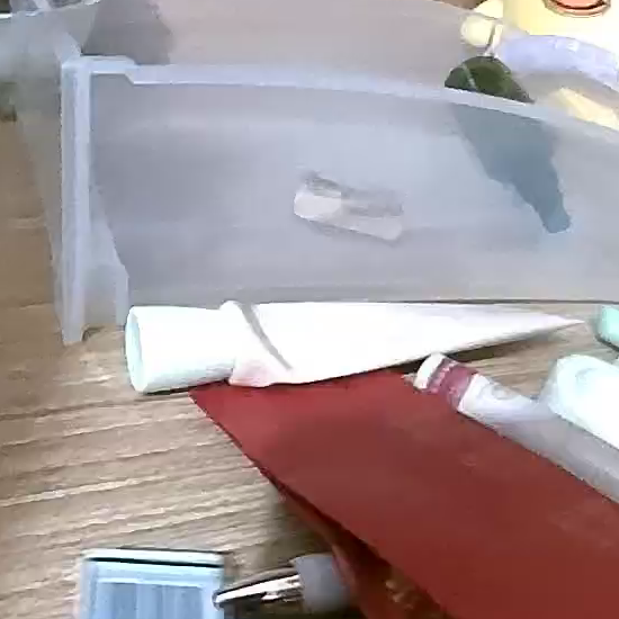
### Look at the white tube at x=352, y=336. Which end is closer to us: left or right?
the left end

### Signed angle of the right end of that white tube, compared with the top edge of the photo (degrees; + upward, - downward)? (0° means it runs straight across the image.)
5

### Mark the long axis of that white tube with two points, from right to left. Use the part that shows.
x=575, y=319 and x=126, y=359

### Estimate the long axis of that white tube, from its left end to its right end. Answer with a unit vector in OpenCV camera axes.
(0.87, -0.08, 0.49)

